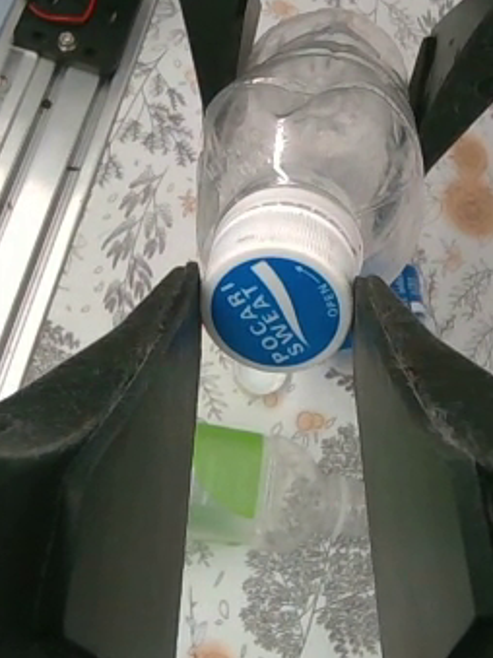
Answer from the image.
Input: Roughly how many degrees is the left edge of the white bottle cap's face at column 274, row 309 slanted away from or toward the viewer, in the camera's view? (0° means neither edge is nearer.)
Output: Away by 2°.
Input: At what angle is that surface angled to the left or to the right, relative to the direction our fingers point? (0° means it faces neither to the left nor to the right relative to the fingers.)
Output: Left by 1°.
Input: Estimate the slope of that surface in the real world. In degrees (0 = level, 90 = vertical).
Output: 49°.
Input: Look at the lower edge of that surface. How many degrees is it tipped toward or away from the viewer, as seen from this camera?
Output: Away by 31°.
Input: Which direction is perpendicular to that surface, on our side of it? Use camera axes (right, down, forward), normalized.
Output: (-0.07, 0.54, -0.84)
